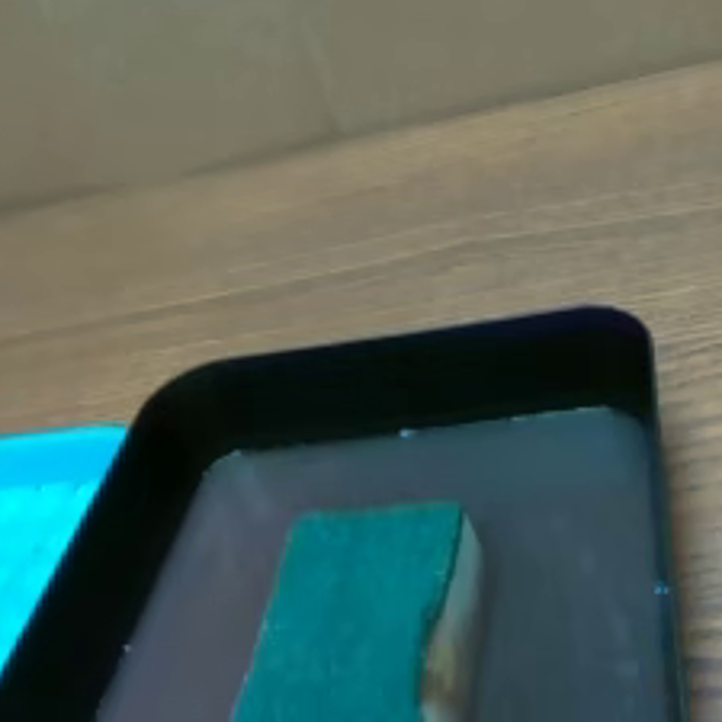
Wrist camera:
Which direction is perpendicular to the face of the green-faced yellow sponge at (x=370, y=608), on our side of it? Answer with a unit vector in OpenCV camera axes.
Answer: (-0.27, -0.82, -0.51)
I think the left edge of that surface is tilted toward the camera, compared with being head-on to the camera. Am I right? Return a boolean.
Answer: False
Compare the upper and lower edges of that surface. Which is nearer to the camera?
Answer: The lower edge.
